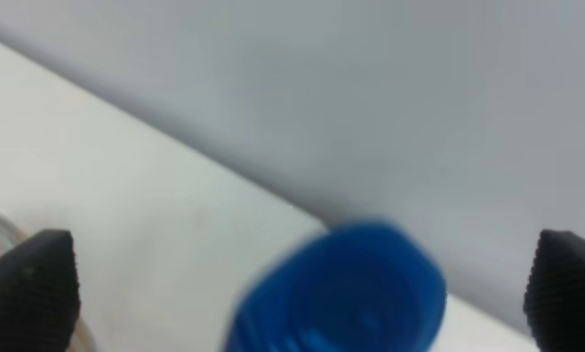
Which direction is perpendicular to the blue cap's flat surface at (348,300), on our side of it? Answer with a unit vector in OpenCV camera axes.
[0.06, -0.55, -0.83]
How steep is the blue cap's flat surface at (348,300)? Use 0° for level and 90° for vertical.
1°
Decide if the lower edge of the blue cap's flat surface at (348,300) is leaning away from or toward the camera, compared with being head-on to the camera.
Toward
